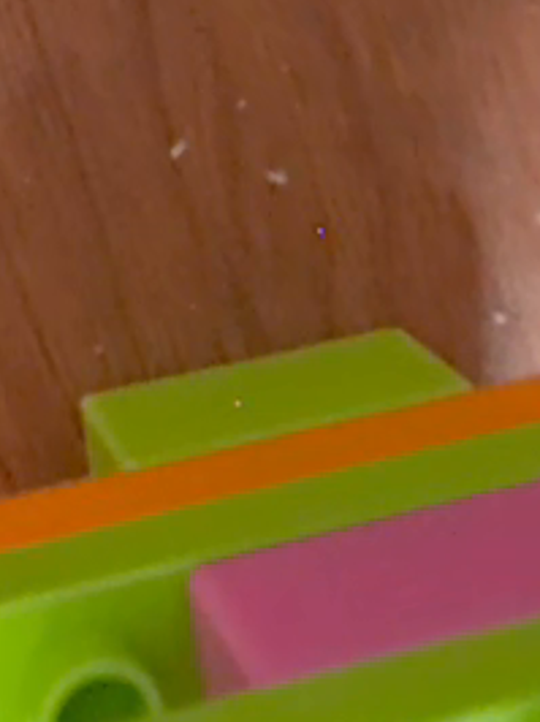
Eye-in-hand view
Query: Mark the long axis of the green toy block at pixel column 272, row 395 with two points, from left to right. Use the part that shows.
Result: column 84, row 438 and column 460, row 353
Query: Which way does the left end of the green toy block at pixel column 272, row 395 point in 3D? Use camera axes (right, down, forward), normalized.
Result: x=-0.94, y=0.20, z=-0.27
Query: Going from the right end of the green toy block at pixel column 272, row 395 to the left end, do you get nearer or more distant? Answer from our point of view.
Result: Nearer.
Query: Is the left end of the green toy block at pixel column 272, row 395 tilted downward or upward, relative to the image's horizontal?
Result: Down.
